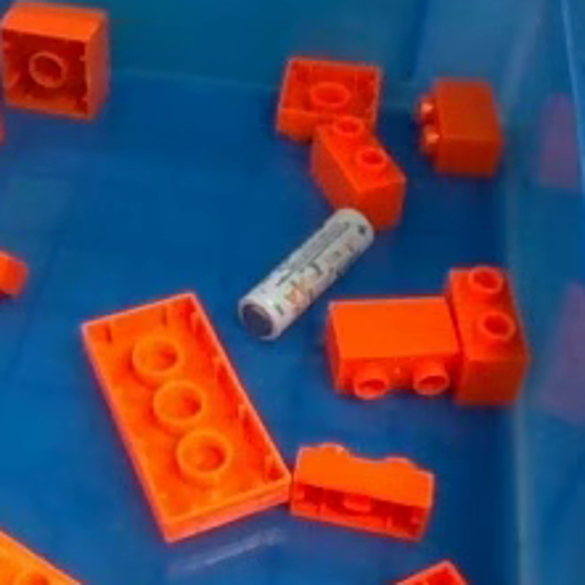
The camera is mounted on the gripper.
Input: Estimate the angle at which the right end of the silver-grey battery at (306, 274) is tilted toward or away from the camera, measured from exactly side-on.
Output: away from the camera by 38 deg
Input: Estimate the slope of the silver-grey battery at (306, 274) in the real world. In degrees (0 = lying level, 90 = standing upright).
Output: 0 deg
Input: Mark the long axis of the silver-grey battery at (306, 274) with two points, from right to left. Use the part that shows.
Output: (365, 216) and (248, 330)
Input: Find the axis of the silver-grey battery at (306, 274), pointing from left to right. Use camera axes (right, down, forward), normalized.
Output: x=0.57, y=-0.57, z=0.59
